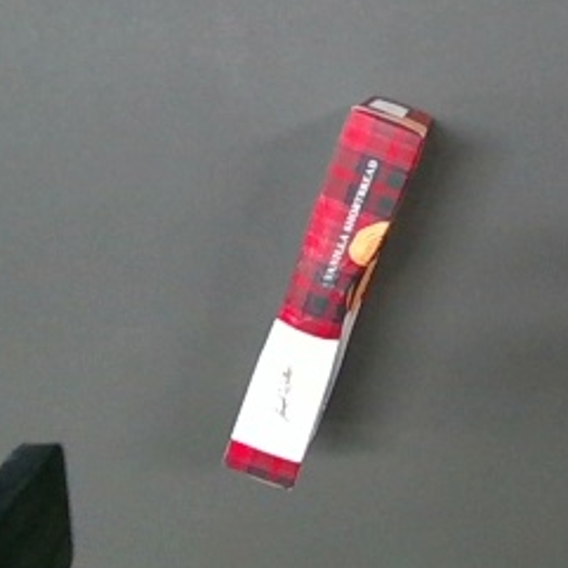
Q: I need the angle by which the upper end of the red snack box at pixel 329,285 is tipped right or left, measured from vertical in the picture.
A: right by 20°
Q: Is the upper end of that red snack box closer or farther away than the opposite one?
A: closer
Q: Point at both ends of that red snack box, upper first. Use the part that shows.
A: 394,102 and 259,479
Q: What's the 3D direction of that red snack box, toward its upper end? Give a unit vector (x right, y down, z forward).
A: x=0.31, y=-0.90, z=-0.31
